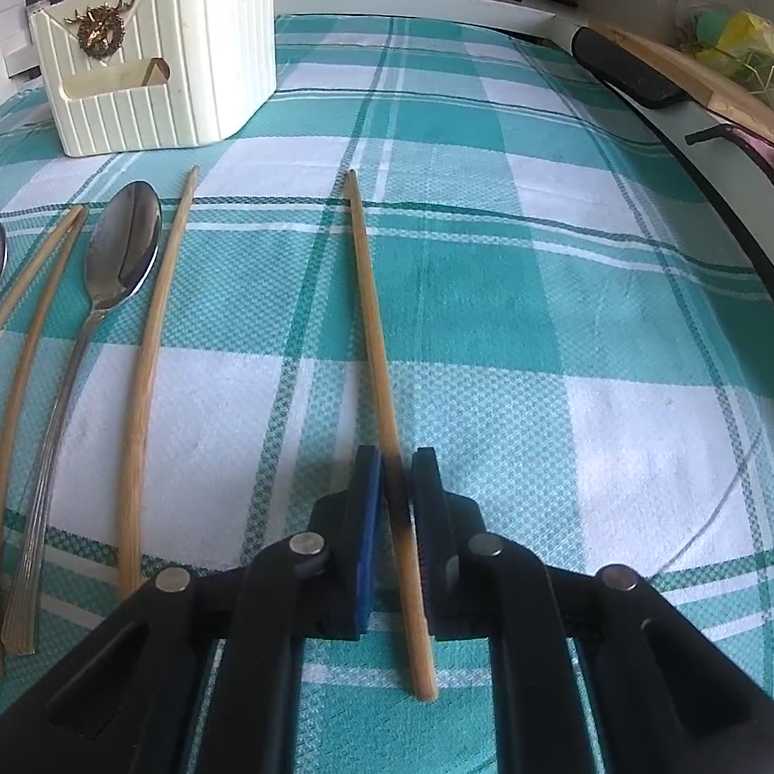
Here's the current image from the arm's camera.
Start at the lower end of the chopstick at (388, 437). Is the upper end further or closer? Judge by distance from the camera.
further
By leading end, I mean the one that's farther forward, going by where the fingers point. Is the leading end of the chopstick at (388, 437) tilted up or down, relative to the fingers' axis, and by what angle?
38° up
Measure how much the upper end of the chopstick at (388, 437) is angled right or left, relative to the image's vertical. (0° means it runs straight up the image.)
8° left
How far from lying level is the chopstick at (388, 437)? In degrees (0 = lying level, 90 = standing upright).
0°
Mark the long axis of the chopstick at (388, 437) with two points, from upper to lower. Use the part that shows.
(351, 169) and (429, 700)
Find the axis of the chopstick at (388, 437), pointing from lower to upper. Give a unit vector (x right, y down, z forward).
[-0.13, -0.85, 0.52]
